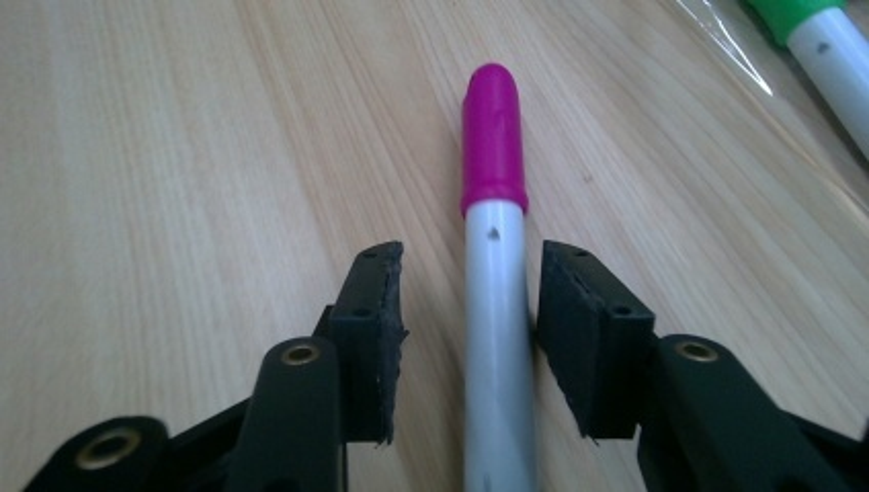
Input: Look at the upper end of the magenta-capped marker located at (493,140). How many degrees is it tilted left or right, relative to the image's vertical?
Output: 3° left
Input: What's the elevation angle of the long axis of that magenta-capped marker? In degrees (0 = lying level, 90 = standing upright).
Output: 4°
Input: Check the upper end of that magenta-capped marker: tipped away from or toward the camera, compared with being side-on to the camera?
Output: away
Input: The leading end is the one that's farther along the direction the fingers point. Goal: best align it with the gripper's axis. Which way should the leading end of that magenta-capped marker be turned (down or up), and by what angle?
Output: turn it 45° down
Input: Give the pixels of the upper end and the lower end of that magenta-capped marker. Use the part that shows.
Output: (488,64) and (496,212)
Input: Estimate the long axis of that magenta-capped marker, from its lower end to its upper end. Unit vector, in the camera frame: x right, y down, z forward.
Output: [0.02, -0.89, 0.45]
